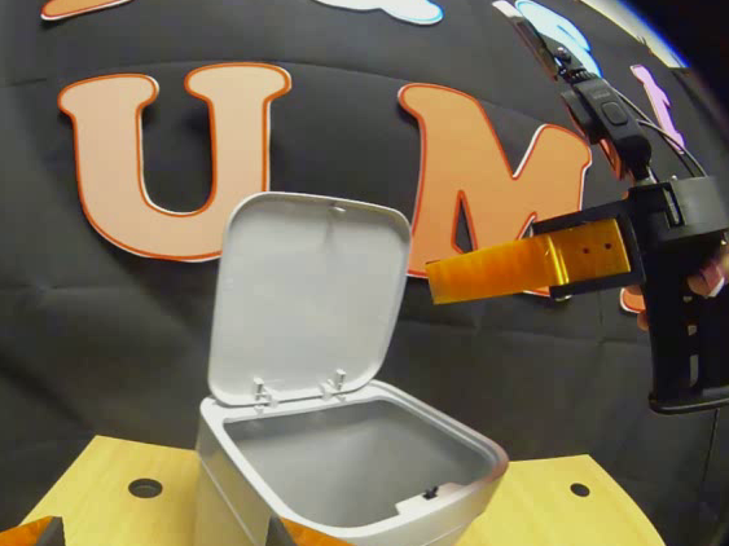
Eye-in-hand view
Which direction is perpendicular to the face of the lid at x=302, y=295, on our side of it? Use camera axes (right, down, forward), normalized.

x=0.63, y=0.27, z=-0.73

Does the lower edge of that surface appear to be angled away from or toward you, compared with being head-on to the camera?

away from me

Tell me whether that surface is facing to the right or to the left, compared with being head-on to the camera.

to the right

